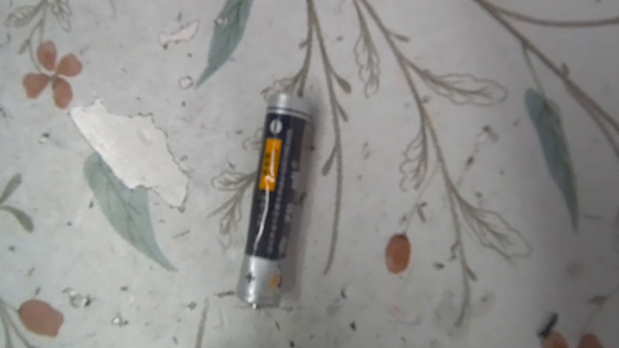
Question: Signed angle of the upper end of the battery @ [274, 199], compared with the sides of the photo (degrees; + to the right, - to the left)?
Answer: 9

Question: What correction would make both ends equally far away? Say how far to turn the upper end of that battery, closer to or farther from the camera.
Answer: turn it 5° farther from the camera

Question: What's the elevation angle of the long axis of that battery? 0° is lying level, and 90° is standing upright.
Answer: 2°

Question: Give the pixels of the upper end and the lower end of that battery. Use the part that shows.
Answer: [291, 94] and [257, 307]

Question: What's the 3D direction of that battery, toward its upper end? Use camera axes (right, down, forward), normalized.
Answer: x=0.17, y=-0.99, z=-0.02

